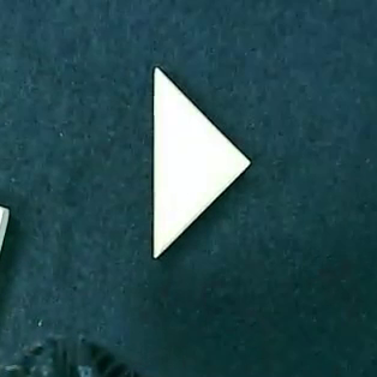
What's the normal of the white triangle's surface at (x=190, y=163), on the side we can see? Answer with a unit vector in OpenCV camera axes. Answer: (0.13, -0.04, -0.99)
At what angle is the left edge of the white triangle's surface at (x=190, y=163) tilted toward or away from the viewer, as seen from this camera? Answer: 8° toward
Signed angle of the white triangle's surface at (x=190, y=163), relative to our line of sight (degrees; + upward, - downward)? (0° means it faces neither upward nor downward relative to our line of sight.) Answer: 5
